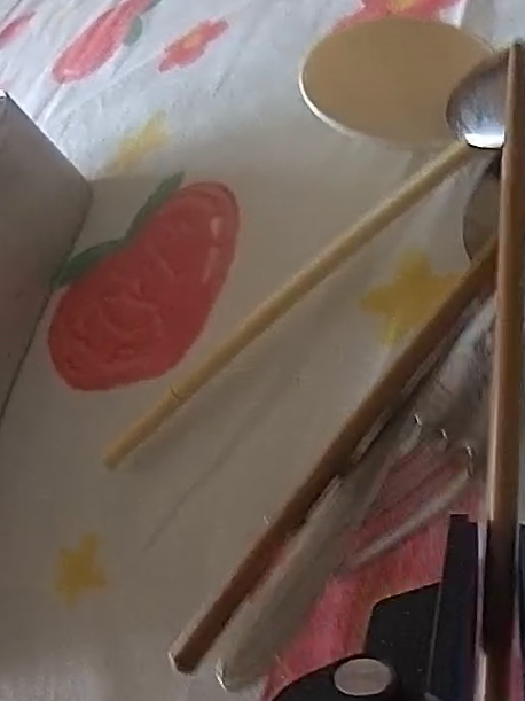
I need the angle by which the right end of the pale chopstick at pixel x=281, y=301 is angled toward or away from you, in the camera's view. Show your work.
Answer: Ends: right x=468, y=147; left x=105, y=466
Axis, left to right (right, down, forward): (0.74, -0.65, -0.17)
Result: toward by 7 degrees
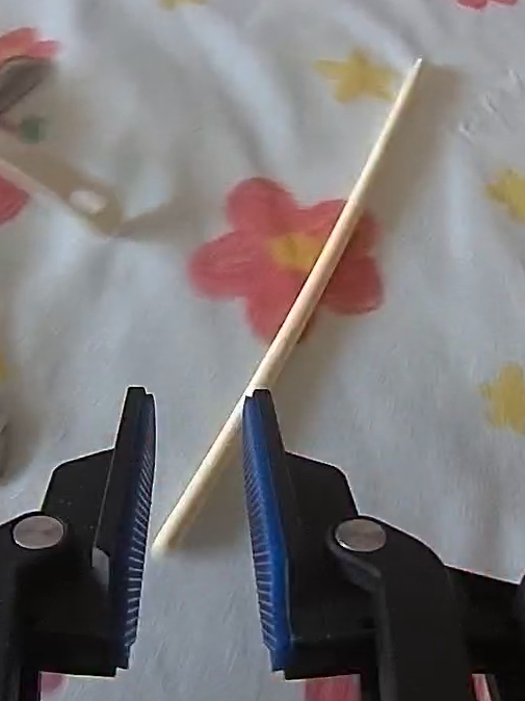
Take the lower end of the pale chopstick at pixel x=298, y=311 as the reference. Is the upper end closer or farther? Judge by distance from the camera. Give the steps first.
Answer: Ends: upper x=422, y=61; lower x=161, y=555
Axis, lower to upper (right, down, forward): (0.44, -0.80, 0.40)
Result: farther
